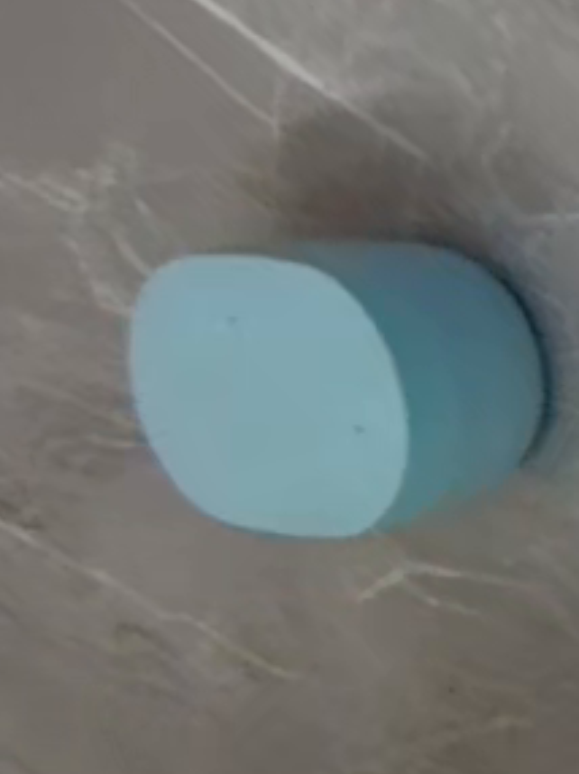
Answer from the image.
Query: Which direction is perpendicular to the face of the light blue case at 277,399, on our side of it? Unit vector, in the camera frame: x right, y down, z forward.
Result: [-0.84, 0.21, -0.50]
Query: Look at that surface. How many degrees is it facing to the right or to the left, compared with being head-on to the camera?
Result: to the left by 59°
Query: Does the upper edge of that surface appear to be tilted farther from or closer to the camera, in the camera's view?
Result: closer to the camera
